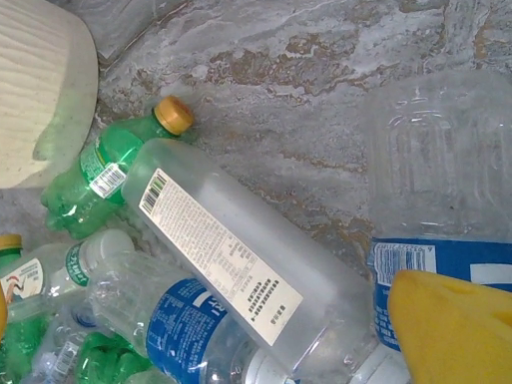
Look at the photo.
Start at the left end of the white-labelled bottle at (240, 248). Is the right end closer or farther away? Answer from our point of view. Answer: closer
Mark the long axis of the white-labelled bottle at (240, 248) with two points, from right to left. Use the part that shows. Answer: (361, 363) and (139, 151)
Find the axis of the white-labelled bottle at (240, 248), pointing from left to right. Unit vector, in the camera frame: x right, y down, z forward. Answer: x=0.70, y=0.57, z=-0.43
